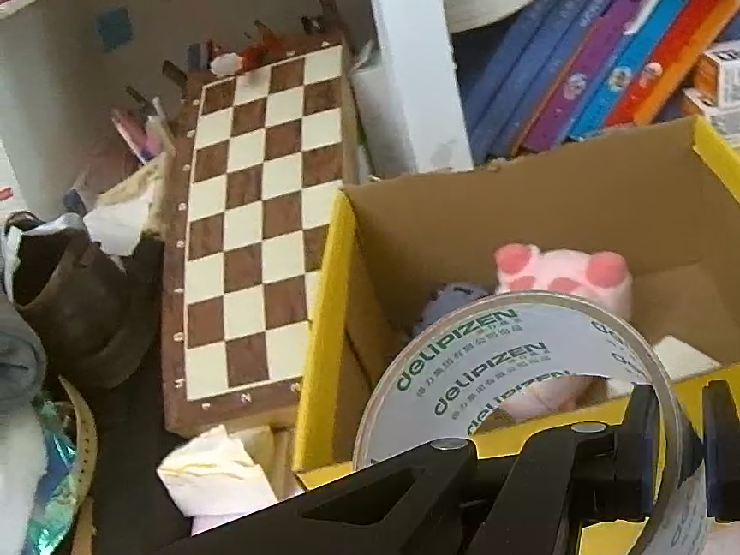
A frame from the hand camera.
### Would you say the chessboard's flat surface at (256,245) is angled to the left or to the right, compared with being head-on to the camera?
left

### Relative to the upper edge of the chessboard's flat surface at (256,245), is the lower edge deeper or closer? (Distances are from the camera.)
closer

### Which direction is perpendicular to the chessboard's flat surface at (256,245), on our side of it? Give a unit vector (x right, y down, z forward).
[-0.29, -0.40, -0.87]

